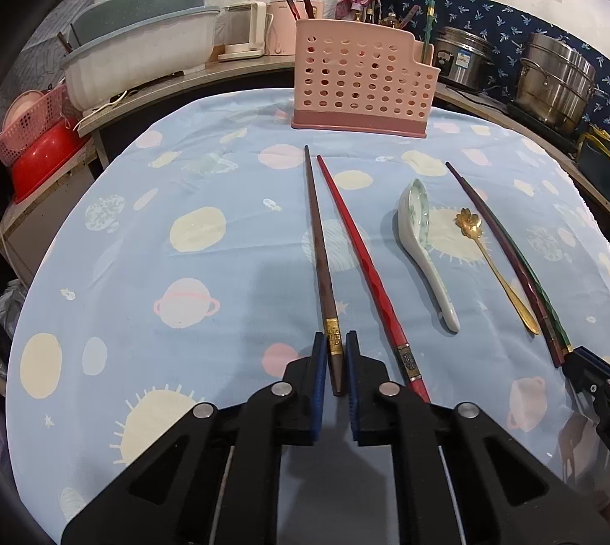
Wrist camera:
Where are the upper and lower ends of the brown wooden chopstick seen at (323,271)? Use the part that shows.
(306,146) and (342,396)
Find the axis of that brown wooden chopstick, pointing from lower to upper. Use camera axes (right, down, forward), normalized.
(-0.07, -0.79, 0.61)
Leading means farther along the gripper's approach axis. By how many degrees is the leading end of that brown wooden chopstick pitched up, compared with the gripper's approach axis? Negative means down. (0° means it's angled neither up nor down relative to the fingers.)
37
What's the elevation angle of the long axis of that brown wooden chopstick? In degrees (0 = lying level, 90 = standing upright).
1°
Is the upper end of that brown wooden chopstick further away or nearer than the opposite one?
further away
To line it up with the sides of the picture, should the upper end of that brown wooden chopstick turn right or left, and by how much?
turn it right by 8°
